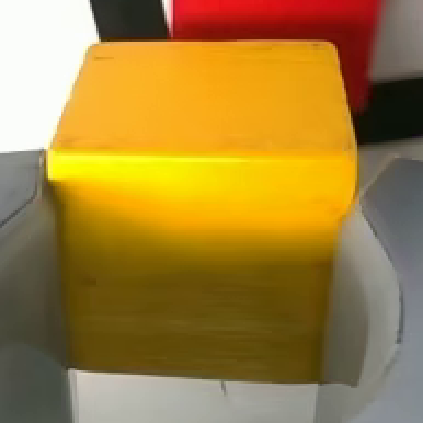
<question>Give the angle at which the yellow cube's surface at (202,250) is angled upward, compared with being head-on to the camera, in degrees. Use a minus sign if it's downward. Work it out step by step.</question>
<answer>Normal (right, down, forward): (-0.06, 0.46, -0.88)
Result: -30</answer>
